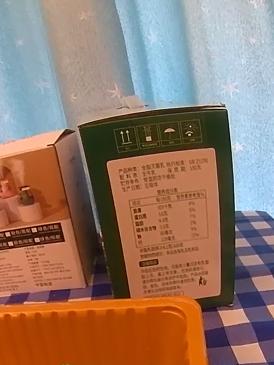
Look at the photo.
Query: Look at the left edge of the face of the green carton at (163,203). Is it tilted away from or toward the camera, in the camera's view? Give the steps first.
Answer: Normal (right, down, forward): (0.11, 0.24, -0.96)
Result: Toward.
